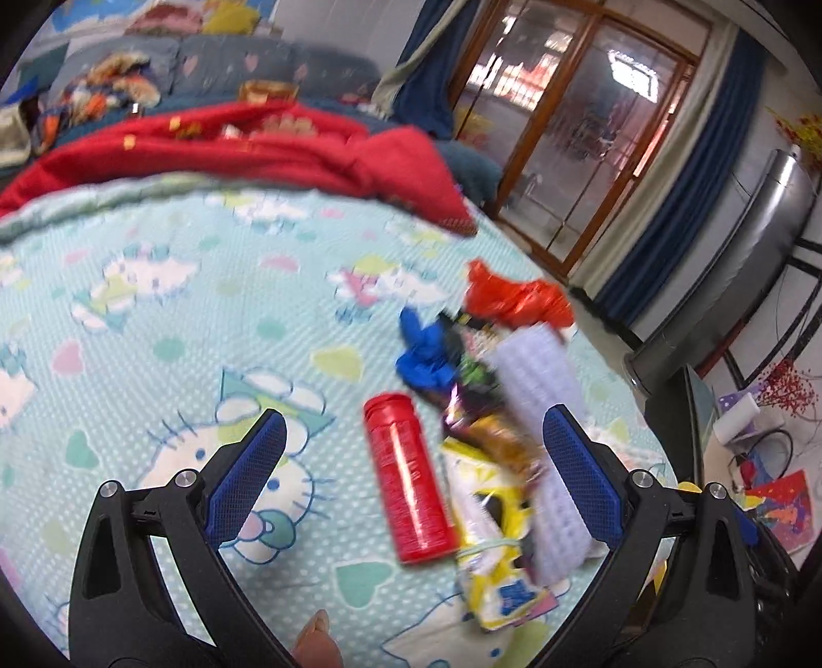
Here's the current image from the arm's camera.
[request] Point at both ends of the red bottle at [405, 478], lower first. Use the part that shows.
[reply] [428, 560] and [384, 393]
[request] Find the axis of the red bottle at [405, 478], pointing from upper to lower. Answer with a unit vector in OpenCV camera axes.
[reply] [0.24, 0.73, -0.63]
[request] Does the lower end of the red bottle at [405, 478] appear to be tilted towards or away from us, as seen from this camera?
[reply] Towards.
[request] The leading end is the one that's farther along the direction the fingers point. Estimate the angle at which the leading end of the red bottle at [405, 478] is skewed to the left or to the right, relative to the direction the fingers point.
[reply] 16 degrees left.
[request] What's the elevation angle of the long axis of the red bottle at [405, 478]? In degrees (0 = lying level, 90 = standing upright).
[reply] 0 degrees.
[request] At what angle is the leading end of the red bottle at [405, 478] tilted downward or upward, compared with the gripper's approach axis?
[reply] 32 degrees up.
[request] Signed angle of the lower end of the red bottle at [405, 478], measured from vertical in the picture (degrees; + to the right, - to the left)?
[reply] 15
